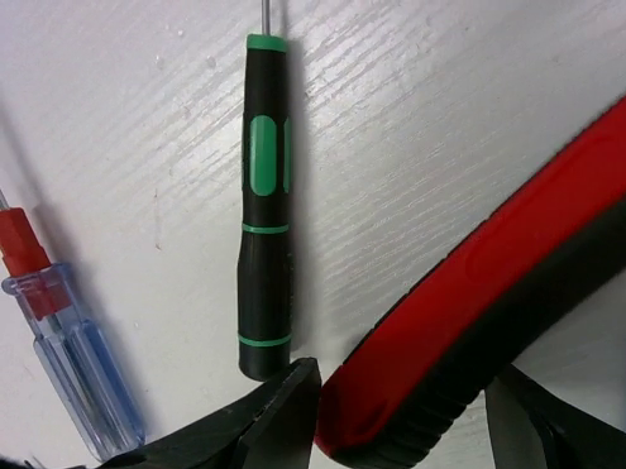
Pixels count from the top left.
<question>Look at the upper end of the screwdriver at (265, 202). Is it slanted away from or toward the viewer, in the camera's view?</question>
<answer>Toward.</answer>
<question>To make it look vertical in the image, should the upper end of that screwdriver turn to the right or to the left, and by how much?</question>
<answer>0°.</answer>
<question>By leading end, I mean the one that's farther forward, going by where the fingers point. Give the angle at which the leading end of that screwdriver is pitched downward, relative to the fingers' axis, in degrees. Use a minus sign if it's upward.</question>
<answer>-60</answer>
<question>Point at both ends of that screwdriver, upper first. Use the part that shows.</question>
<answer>(267, 0) and (264, 381)</answer>
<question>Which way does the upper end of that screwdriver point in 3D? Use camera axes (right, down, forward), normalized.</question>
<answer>[0.05, -0.98, -0.21]</answer>
